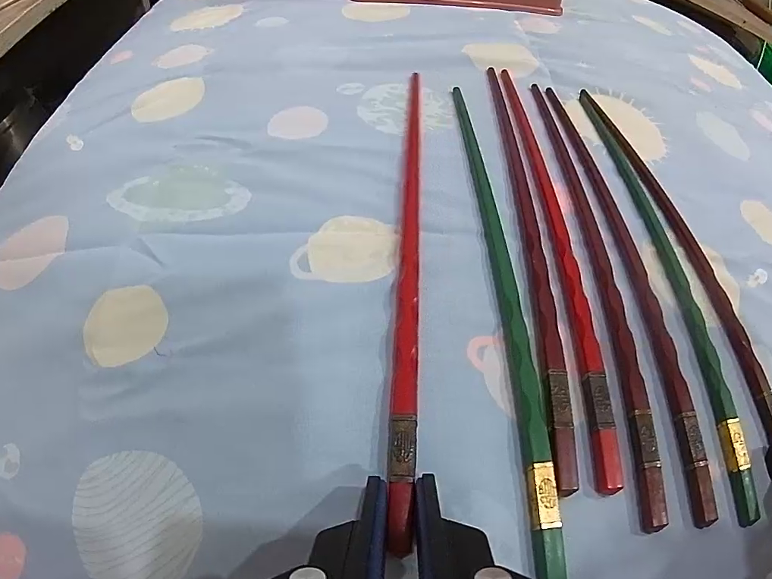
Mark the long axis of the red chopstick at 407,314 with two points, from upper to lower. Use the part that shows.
415,73 and 398,555
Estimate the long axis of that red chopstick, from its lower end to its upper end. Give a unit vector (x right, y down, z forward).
x=0.05, y=-0.81, z=0.58
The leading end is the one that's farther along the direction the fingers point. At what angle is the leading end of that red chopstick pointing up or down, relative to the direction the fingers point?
Up by 49°
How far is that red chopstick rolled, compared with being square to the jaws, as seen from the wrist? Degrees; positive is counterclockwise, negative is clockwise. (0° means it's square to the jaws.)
-3
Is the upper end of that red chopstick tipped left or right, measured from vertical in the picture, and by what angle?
Right by 2°
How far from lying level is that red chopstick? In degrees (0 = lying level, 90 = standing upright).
0°
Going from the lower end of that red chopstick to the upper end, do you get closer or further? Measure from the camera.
Further
